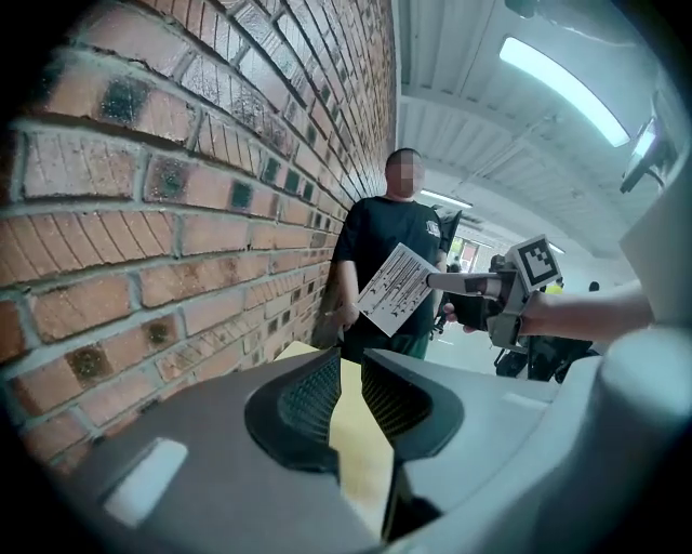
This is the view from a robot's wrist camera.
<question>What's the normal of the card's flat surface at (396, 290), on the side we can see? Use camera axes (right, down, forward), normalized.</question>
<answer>[-0.36, -0.05, -0.93]</answer>
